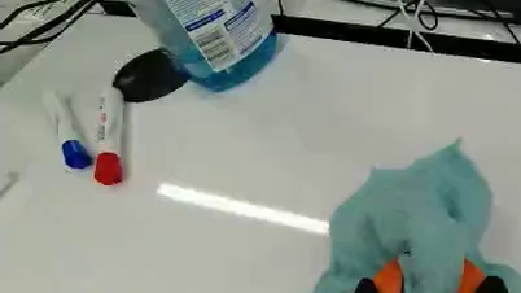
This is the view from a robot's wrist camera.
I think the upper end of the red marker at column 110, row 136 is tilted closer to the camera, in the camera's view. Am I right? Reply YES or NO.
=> NO
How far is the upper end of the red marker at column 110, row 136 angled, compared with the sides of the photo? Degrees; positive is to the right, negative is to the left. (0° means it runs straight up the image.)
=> 2
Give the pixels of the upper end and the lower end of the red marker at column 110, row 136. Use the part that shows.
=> column 112, row 87 and column 108, row 185
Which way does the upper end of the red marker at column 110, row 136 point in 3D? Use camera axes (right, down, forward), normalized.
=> [-0.13, -0.70, 0.70]
